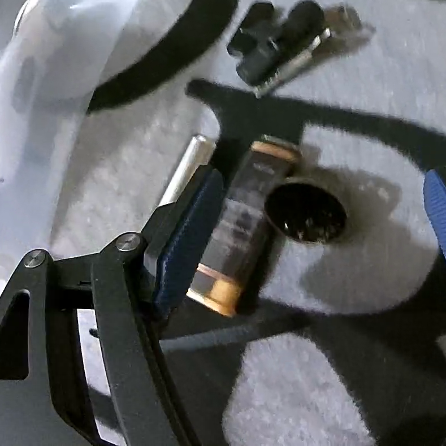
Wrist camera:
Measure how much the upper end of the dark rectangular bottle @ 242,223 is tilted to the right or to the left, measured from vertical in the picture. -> right by 23 degrees
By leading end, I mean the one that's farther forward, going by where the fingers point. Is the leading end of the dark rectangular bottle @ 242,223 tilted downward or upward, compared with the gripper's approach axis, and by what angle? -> up by 39 degrees
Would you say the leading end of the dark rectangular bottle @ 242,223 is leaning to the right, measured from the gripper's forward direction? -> yes
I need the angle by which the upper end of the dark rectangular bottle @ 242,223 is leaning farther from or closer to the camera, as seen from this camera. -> farther by 9 degrees
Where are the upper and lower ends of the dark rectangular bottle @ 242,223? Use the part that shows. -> 278,136 and 206,308
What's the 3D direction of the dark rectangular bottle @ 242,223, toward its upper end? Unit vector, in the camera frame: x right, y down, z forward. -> x=0.40, y=-0.91, z=0.13
